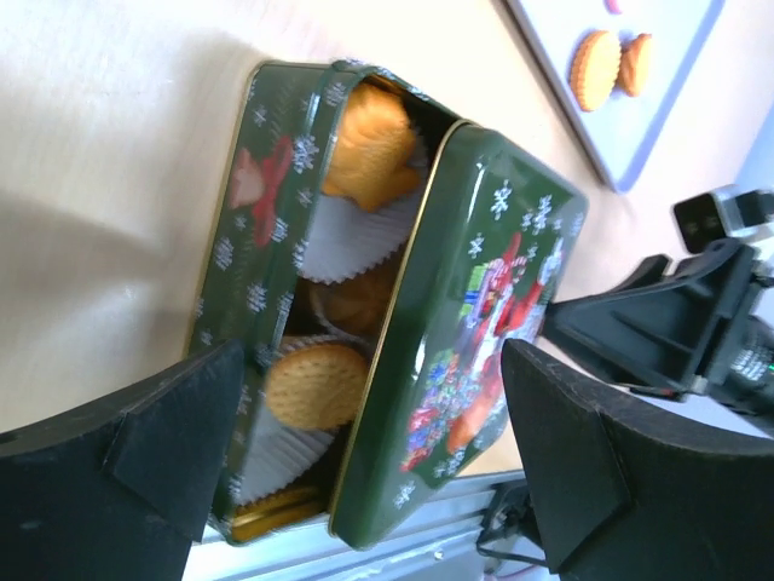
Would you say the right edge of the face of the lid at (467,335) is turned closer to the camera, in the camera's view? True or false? false
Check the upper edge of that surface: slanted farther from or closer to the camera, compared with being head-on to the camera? closer
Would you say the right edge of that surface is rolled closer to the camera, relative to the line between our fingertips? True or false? false
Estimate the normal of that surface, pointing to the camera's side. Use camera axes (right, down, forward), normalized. (0.75, 0.35, -0.56)
